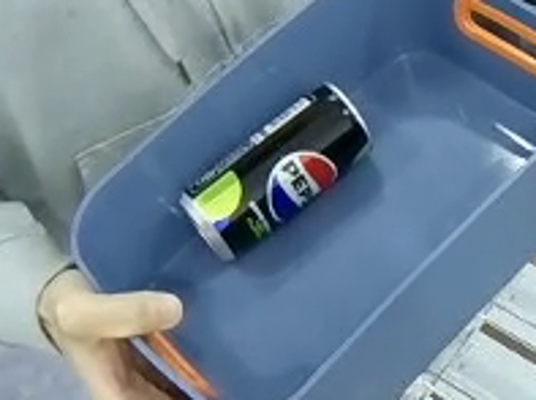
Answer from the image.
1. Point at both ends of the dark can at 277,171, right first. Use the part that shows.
356,112 and 198,233
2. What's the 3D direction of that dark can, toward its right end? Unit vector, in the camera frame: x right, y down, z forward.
x=0.79, y=-0.60, z=0.10
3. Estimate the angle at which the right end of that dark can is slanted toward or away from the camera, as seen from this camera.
away by 7 degrees
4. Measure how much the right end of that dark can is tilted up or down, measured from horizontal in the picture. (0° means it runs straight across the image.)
up by 37 degrees
